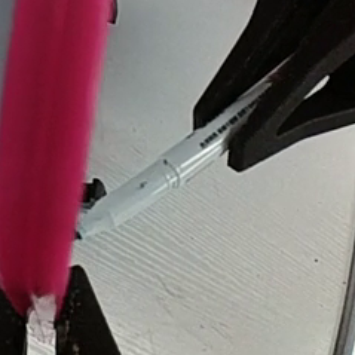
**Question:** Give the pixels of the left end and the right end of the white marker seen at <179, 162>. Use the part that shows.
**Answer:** <78, 237> and <276, 82>

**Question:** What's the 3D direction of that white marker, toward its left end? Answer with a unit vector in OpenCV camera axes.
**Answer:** x=-0.71, y=0.56, z=-0.42

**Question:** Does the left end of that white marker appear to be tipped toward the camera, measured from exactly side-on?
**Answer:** Yes

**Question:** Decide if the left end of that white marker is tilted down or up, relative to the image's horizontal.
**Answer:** Down

